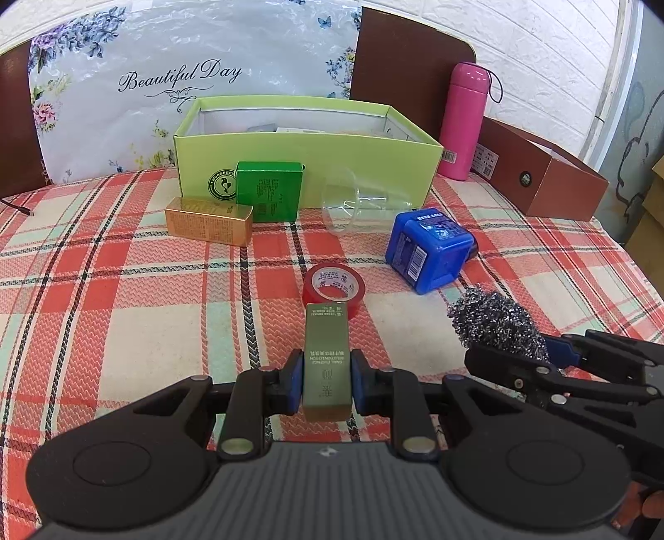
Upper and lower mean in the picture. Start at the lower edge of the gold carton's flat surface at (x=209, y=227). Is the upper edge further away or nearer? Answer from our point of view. nearer
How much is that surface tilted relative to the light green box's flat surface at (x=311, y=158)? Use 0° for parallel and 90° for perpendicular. 17°
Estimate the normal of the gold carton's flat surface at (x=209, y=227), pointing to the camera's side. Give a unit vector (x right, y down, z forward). x=-0.05, y=0.63, z=-0.77
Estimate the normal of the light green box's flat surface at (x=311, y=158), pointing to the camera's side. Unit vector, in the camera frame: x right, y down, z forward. x=0.22, y=0.71, z=-0.67
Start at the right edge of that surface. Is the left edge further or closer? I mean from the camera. closer
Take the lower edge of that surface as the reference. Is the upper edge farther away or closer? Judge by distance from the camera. closer
